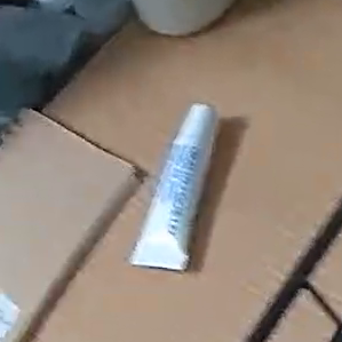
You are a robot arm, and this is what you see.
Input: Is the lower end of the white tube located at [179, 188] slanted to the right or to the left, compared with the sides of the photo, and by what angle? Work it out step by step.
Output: Ends: lower [156, 273]; upper [205, 104]
Result: 17 degrees to the left
